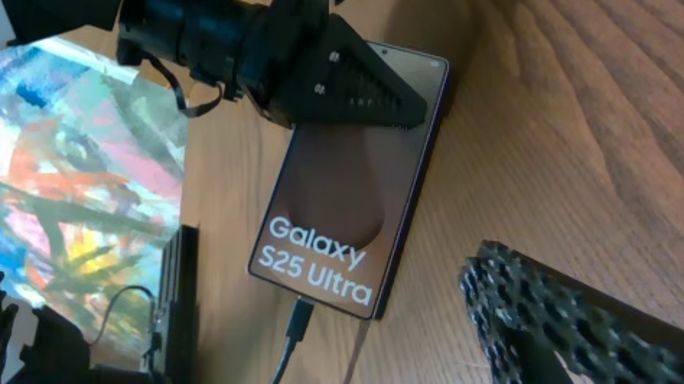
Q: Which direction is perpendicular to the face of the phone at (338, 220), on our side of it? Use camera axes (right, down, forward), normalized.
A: (0.00, -0.03, -1.00)
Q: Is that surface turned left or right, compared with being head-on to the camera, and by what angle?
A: 0 degrees
